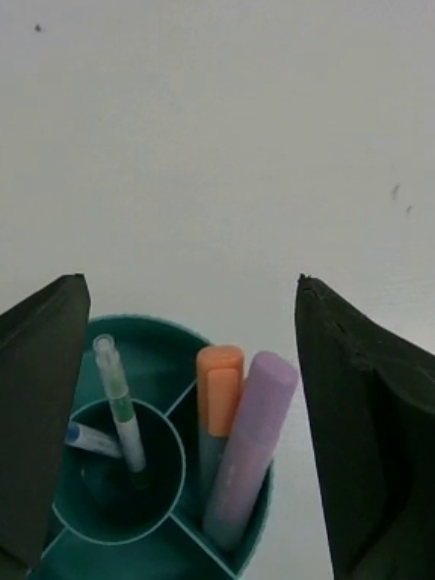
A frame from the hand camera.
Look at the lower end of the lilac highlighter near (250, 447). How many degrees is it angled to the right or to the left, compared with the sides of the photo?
18 degrees to the left.
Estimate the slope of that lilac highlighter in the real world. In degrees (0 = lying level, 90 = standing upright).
39 degrees.
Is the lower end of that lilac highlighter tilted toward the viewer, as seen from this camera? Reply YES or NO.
NO
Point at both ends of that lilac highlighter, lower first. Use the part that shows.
(217, 547) and (281, 356)
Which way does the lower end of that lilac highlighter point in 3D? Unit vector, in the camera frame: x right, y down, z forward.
(-0.25, 0.87, 0.42)
